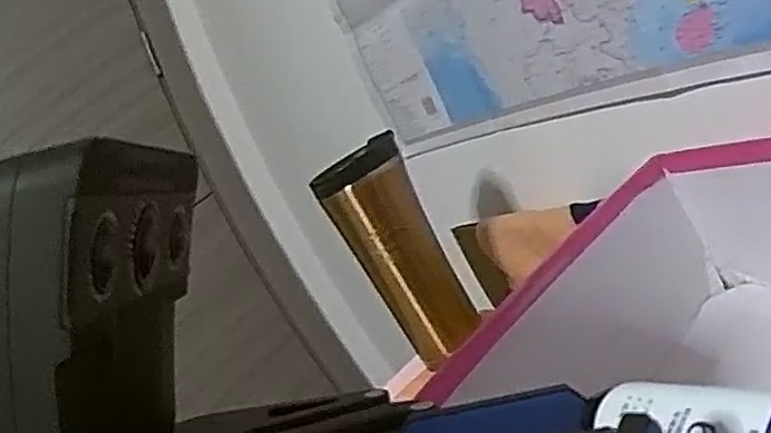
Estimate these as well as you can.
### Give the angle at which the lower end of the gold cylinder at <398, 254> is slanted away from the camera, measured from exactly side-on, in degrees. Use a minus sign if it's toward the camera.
17

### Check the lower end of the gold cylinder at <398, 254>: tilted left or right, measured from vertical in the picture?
Right.

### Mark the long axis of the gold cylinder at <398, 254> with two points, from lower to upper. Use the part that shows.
<456, 352> and <345, 153>

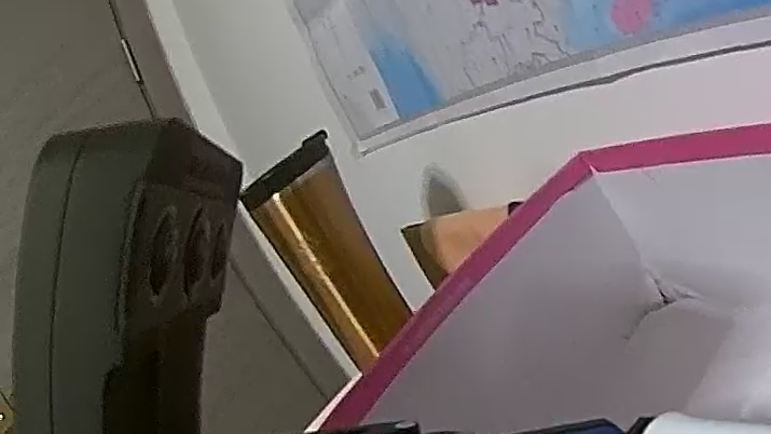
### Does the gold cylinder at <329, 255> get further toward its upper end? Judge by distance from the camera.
Nope.

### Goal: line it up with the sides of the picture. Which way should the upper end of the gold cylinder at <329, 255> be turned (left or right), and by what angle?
Turn it 27 degrees right.

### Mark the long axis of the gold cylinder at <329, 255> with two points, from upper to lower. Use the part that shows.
<282, 153> and <384, 353>

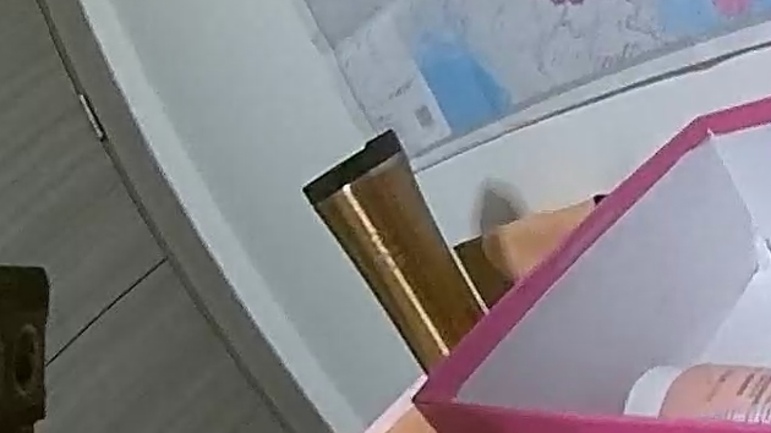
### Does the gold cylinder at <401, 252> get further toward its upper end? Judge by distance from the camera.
Nope.

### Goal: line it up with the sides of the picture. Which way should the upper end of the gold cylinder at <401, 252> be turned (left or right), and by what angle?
Turn it 29 degrees right.

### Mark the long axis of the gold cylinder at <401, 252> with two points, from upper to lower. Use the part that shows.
<349, 154> and <457, 349>

